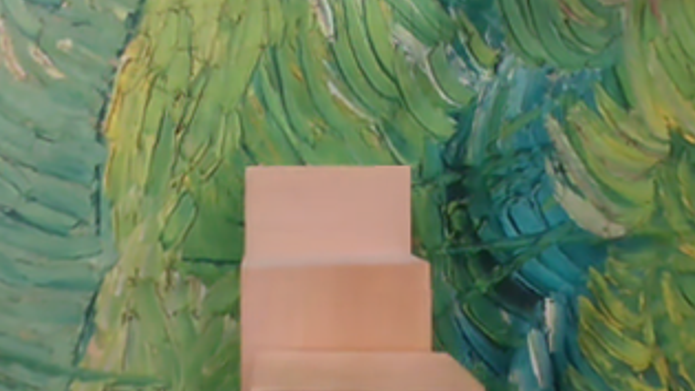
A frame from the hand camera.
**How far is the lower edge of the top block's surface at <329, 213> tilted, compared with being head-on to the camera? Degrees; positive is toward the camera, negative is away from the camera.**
3

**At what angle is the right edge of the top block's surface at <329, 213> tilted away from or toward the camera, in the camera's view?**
5 degrees away from the camera

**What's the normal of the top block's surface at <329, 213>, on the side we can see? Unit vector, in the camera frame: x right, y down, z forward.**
(0.10, -0.08, -0.99)

